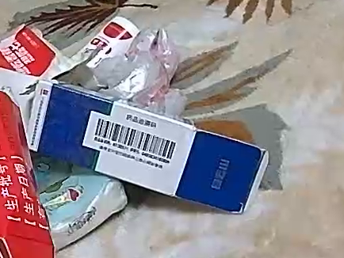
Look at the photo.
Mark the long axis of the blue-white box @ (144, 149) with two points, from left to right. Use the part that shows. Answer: (30, 110) and (257, 189)
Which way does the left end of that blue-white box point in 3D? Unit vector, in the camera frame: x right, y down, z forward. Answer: (-0.95, -0.32, -0.05)
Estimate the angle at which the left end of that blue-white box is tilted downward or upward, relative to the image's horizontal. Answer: Up by 19°.
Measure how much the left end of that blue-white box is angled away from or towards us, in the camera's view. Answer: Towards by 1°.
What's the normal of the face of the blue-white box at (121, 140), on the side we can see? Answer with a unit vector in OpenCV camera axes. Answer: (-0.05, 0.23, -0.97)
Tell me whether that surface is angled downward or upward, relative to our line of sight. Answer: Down.
